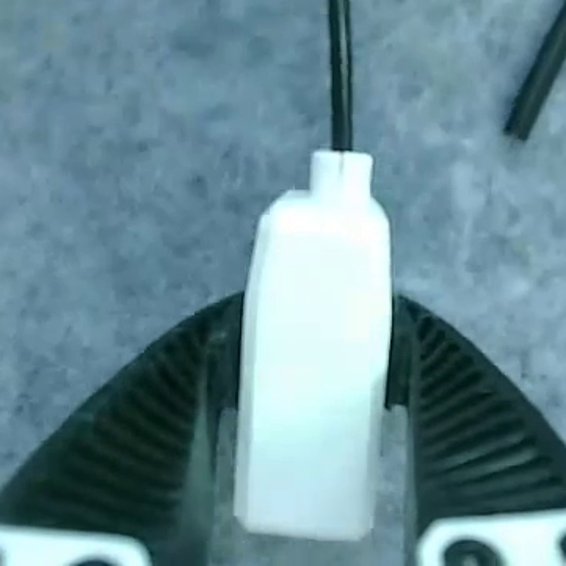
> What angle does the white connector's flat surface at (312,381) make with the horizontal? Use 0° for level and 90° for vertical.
2 deg
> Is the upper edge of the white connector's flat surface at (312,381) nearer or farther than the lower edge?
nearer
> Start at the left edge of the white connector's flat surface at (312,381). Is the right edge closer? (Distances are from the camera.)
yes
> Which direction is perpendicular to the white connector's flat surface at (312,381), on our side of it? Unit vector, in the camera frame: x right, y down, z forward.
(-0.20, 0.13, -0.97)
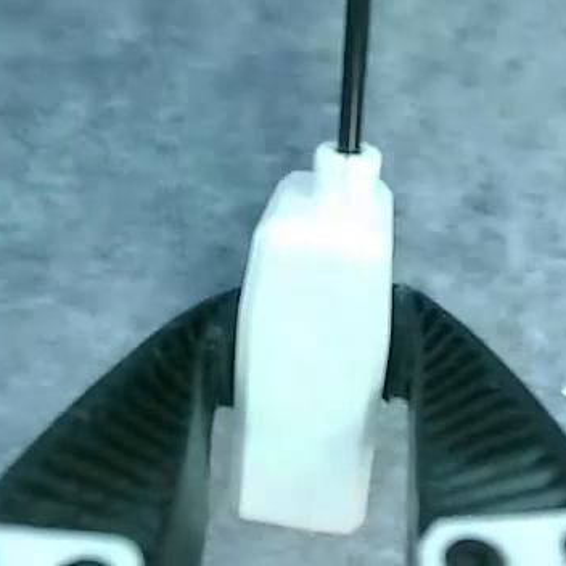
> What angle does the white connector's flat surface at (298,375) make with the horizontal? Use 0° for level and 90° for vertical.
11 deg
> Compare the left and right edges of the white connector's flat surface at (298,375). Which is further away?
left
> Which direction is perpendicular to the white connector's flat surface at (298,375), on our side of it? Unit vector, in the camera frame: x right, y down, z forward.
(-0.15, 0.30, -0.94)
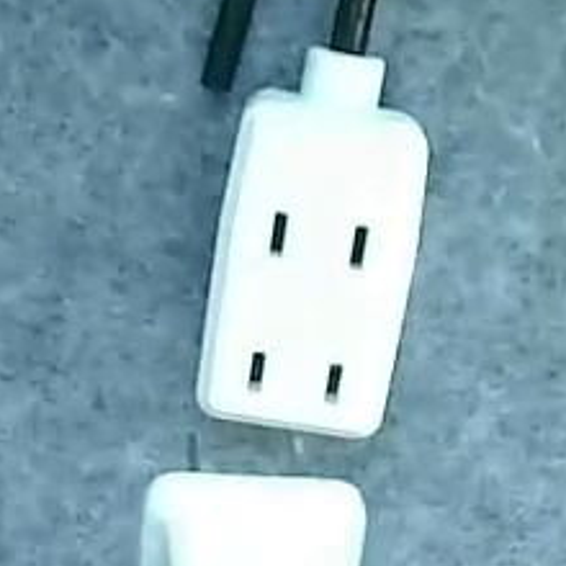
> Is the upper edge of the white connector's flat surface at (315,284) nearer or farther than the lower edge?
nearer
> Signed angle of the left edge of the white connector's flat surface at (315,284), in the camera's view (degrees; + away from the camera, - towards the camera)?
-2
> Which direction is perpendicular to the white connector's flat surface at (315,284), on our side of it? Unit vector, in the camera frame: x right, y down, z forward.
(0.00, 0.23, -0.97)
